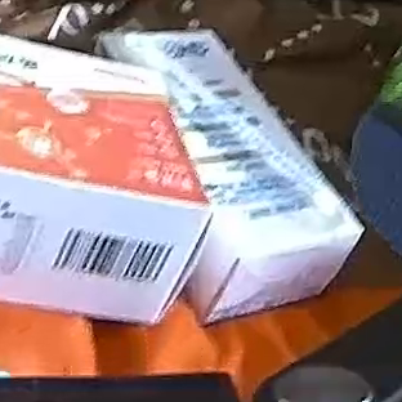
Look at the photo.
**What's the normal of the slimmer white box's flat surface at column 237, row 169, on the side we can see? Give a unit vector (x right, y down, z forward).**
[0.32, -0.68, -0.66]

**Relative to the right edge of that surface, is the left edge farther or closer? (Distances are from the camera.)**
closer

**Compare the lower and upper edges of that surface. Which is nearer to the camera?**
the lower edge

